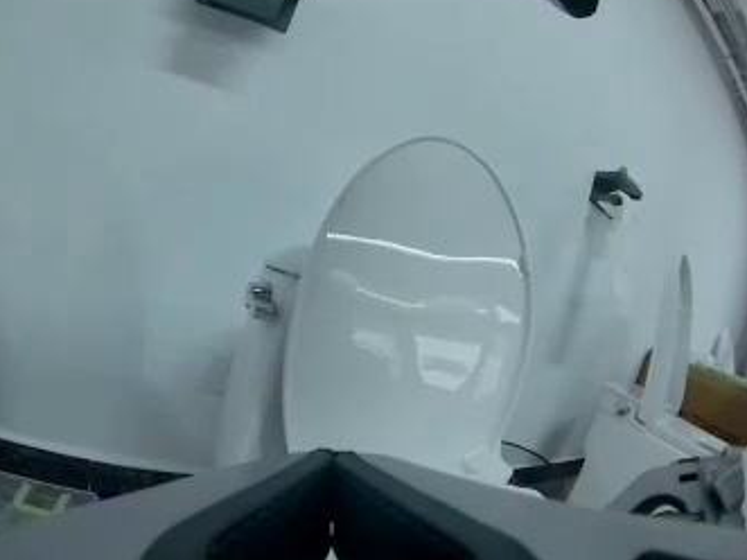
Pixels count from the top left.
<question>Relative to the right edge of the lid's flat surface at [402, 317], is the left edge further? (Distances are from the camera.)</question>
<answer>No.</answer>
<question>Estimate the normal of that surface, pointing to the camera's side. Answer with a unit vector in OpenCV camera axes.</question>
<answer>(0.48, 0.00, -0.88)</answer>
